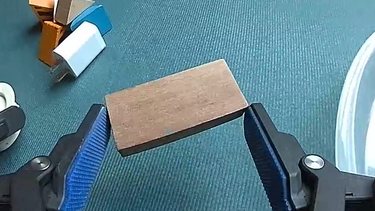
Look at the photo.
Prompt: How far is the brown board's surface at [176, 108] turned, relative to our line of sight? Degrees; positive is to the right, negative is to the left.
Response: -4

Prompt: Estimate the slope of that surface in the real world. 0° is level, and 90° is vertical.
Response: 10 degrees

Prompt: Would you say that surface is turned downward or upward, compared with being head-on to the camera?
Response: up

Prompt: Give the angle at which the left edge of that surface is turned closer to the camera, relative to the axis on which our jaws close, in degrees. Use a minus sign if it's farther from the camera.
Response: -4

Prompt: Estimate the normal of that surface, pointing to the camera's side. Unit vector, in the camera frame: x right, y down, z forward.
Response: x=-0.04, y=-0.45, z=-0.89

